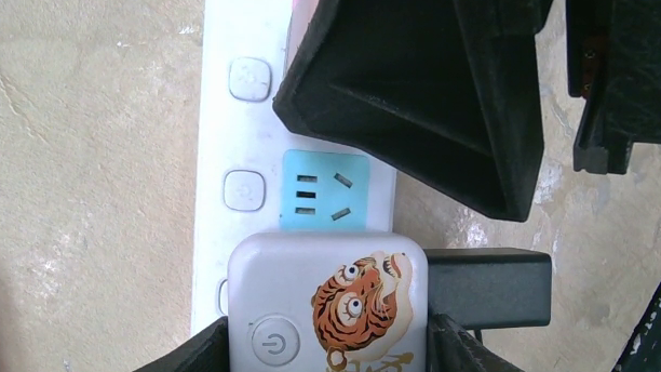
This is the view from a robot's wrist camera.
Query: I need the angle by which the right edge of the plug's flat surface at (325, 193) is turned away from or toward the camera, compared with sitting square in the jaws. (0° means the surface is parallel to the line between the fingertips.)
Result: Away from the camera by 7 degrees
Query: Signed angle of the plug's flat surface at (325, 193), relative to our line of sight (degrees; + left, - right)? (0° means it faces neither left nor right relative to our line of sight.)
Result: -4
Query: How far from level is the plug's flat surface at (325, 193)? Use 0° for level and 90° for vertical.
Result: 2 degrees
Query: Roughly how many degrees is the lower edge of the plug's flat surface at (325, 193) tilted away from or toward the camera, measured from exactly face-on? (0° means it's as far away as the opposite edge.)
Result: Toward the camera by 3 degrees
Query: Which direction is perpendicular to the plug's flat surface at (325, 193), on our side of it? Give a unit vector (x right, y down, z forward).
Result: x=0.07, y=-0.07, z=-0.99
